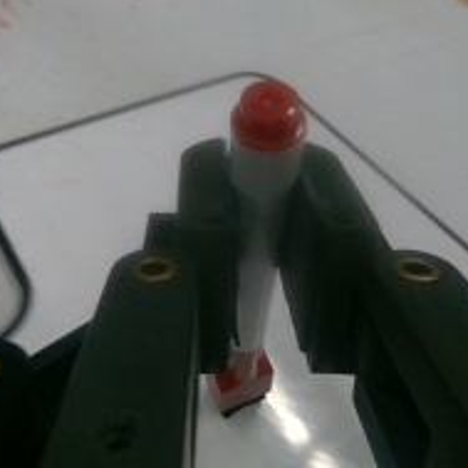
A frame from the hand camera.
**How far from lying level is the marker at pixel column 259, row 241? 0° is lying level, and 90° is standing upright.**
77 degrees

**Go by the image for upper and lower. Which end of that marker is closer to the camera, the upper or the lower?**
the upper end

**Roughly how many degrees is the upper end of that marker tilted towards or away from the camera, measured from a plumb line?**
5 degrees away from the camera

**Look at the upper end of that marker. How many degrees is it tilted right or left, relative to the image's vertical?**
4 degrees right

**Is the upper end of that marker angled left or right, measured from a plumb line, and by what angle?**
12 degrees left

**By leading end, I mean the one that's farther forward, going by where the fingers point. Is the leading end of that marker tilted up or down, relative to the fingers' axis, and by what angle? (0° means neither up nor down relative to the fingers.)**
71 degrees down

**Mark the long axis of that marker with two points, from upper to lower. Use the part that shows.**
column 269, row 80 and column 247, row 415

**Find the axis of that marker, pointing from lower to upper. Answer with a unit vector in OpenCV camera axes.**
[0.02, -0.72, -0.69]

